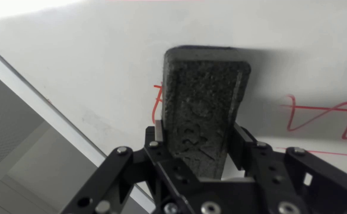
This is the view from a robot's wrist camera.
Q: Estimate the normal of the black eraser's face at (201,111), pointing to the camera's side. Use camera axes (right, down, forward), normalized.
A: x=0.05, y=0.44, z=-0.90
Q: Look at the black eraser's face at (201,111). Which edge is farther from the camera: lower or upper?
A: Lower
